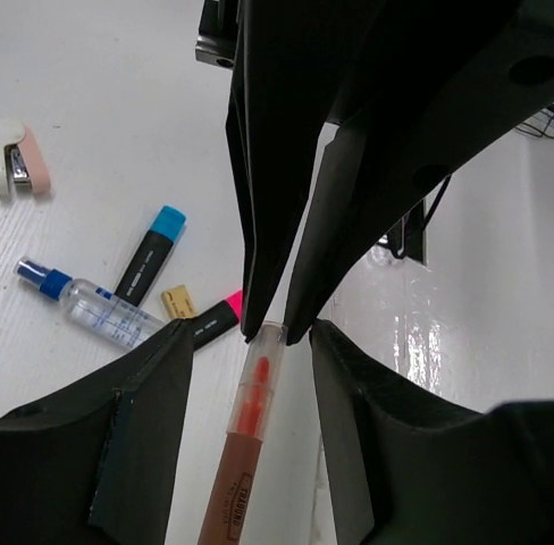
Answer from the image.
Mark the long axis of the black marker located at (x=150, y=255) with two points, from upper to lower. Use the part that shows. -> (x=176, y=210) and (x=125, y=300)
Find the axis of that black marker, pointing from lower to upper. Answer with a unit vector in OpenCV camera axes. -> (0.34, -0.83, 0.44)
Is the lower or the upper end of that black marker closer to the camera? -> lower
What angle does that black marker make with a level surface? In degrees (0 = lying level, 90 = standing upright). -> 4 deg
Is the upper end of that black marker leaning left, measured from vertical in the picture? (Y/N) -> N
